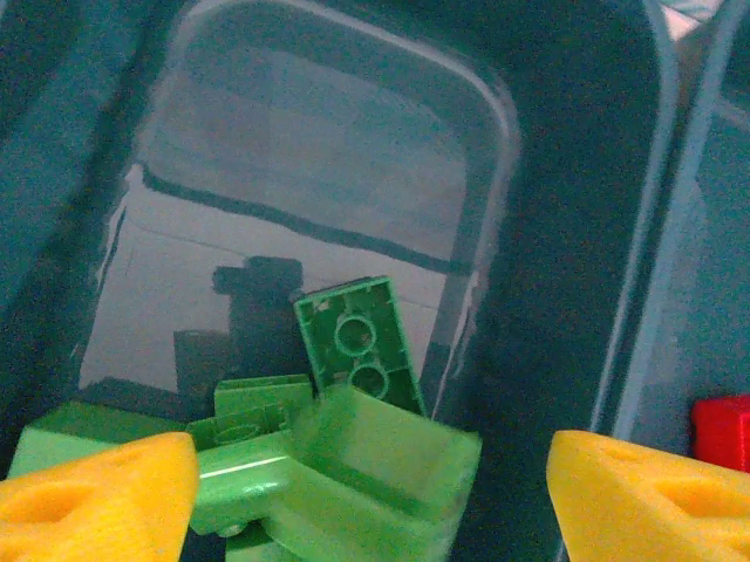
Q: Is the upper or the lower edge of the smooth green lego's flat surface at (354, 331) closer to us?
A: The upper edge
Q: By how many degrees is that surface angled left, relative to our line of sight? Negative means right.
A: -6
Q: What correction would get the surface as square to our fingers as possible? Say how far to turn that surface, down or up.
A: Turn it down by 21°
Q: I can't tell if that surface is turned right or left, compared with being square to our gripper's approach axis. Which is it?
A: Right
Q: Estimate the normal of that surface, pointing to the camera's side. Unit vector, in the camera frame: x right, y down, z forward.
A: [0.15, 0.08, -0.99]
